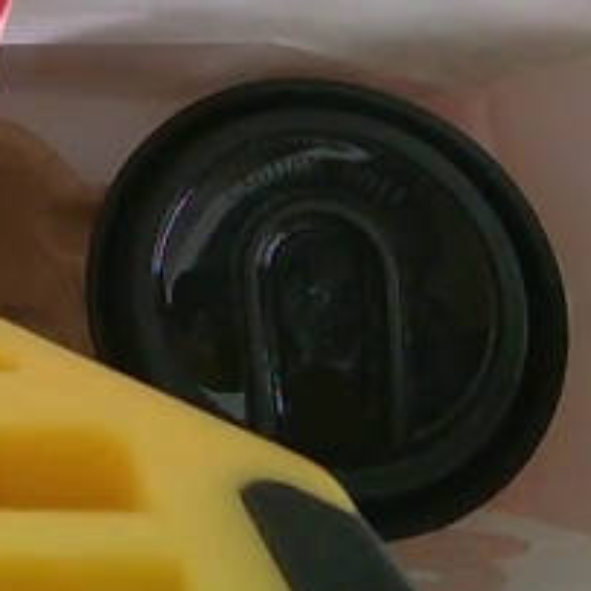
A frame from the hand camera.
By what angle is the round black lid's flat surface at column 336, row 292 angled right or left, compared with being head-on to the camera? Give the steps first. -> Normal (right, down, forward): x=0.11, y=-0.07, z=-0.99
Result: 8° right
